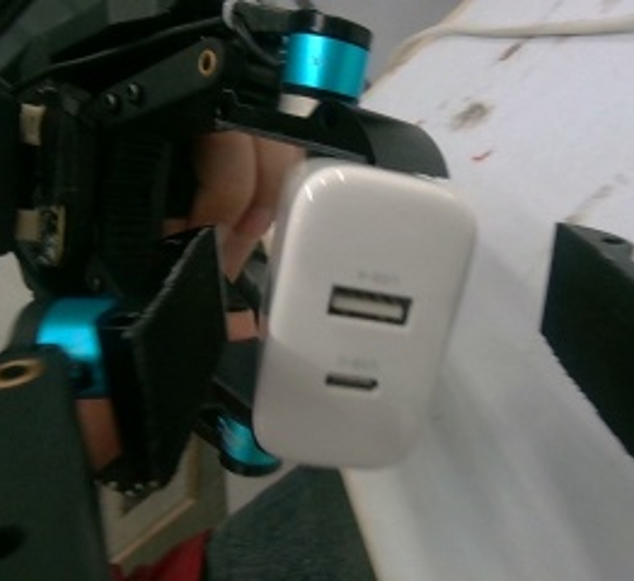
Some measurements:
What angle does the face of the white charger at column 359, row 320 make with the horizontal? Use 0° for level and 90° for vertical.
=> 73 deg.
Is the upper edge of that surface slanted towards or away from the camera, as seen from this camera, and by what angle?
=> Towards by 21 deg.
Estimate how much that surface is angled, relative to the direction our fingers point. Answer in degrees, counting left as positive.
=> -2
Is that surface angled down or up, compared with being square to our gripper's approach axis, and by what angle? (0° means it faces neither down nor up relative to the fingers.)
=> Up by 1 deg.
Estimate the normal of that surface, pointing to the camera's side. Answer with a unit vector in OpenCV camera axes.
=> [-0.01, 0.30, -0.95]
